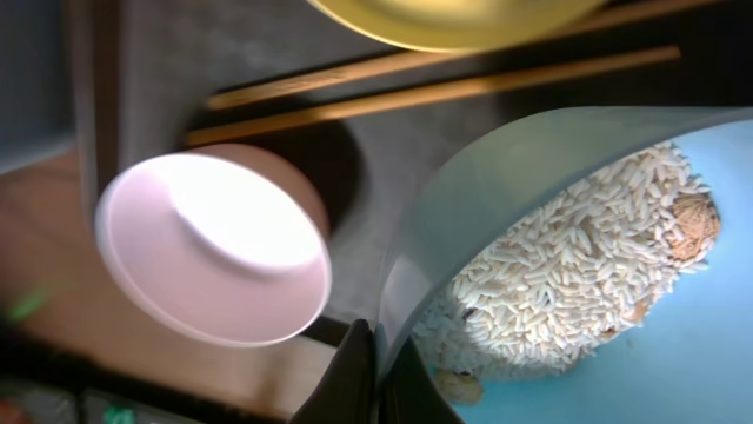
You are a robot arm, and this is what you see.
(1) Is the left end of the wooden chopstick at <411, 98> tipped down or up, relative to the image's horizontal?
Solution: Down
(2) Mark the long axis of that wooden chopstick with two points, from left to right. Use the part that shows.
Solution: <185, 139> and <680, 50>
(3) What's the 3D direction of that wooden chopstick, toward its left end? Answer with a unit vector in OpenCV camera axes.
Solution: [-0.98, 0.12, 0.18]
